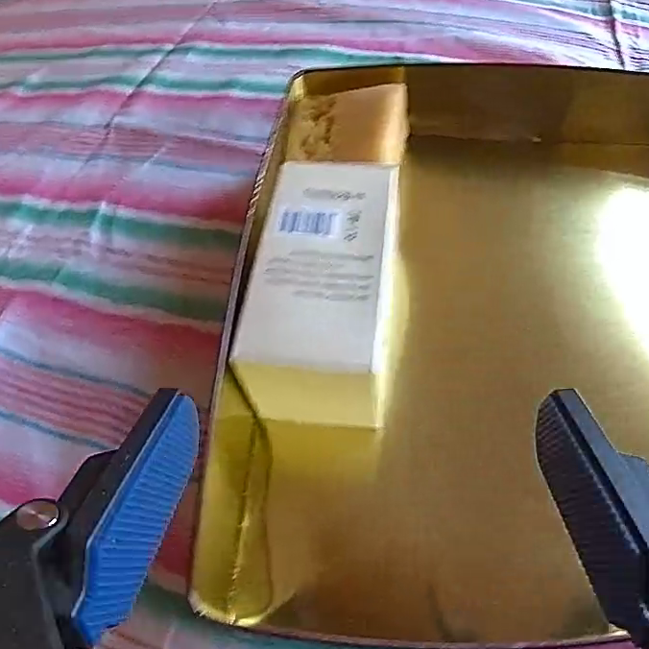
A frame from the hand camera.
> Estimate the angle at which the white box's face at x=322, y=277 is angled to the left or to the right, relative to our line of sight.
To the left by 6°
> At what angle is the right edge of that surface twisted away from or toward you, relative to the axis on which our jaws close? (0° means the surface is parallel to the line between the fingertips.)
Toward me by 2°
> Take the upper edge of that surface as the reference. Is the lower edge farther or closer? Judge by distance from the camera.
Closer
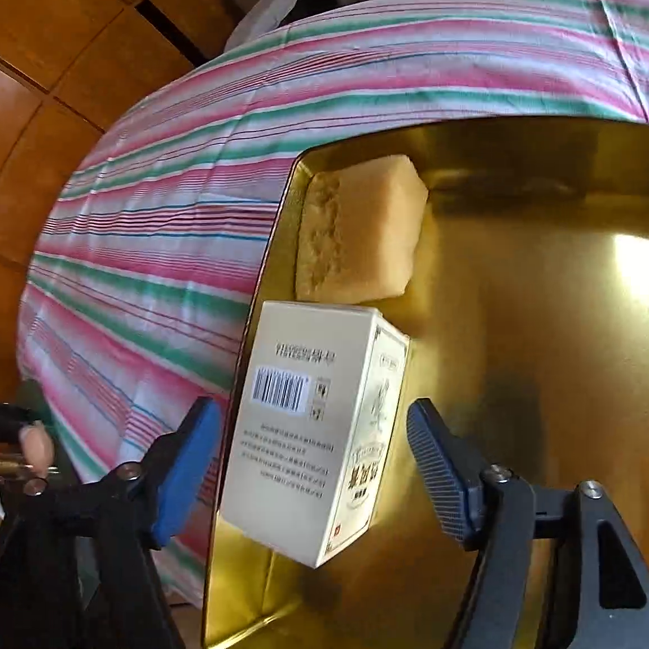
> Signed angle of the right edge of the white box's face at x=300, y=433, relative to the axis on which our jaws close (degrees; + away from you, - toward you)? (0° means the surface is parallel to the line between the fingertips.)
-27
